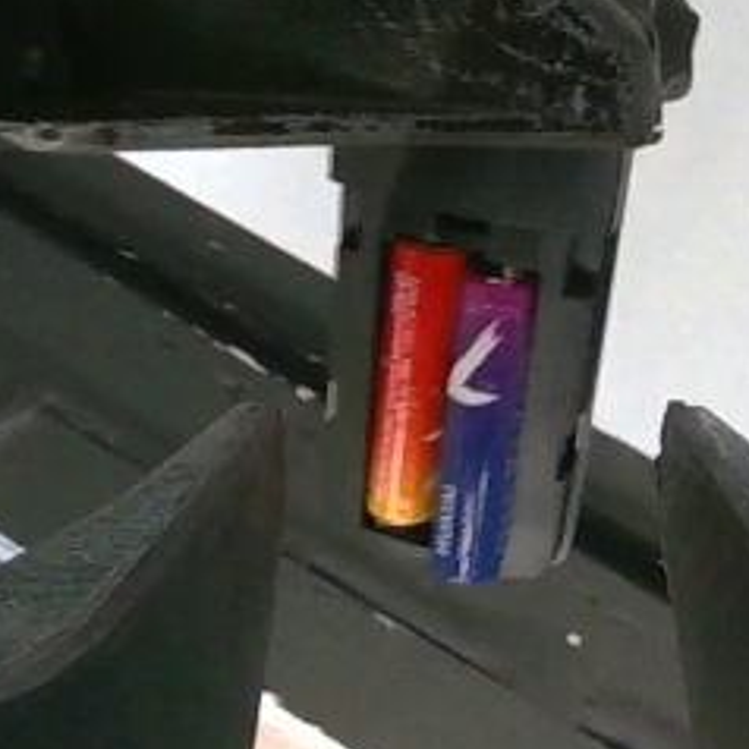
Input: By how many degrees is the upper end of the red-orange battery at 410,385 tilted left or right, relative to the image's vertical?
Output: right by 7 degrees
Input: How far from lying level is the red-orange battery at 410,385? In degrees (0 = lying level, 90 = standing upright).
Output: 7 degrees
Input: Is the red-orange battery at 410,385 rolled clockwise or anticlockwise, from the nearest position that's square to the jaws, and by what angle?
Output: clockwise by 10 degrees
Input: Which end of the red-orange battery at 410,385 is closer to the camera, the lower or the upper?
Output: the upper end
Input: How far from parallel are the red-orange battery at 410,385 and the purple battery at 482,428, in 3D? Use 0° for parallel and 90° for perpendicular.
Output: 2 degrees
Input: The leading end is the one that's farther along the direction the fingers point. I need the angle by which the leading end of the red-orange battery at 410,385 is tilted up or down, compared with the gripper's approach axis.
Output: up by 60 degrees
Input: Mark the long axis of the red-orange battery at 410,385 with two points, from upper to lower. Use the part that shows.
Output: 428,245 and 392,528
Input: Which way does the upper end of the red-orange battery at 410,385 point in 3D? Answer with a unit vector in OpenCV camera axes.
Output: (0.10, -0.90, -0.43)
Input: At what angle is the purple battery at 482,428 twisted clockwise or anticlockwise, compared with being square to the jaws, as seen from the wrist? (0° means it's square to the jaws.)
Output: clockwise by 8 degrees
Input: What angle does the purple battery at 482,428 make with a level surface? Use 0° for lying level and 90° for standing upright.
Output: 6 degrees
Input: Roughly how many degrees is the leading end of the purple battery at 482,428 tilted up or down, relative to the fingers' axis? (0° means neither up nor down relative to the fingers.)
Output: up by 59 degrees
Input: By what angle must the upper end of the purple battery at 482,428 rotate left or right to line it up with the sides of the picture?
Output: turn it left by 7 degrees
